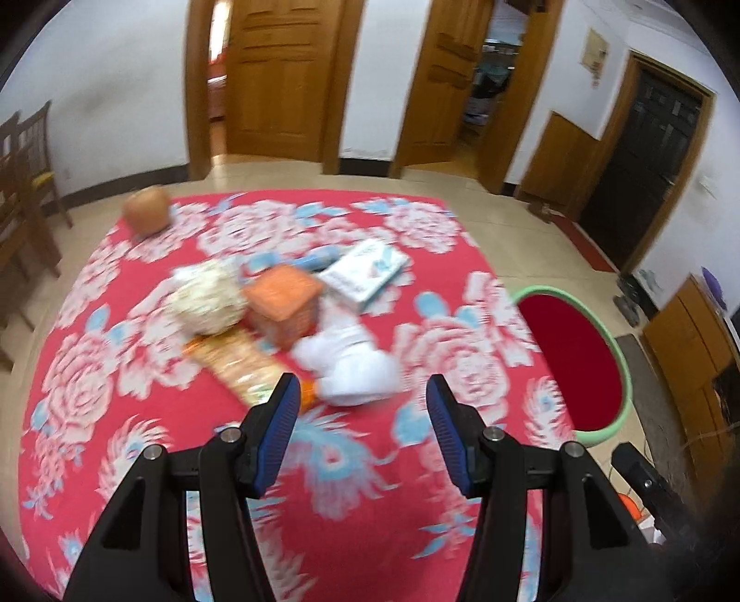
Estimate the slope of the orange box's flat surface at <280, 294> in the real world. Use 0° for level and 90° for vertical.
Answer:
1°
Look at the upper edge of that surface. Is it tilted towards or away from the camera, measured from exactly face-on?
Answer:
away from the camera
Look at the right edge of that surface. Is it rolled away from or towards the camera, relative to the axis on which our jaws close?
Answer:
away from the camera
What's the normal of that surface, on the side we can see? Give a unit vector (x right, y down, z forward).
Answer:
[0.18, -0.65, -0.74]
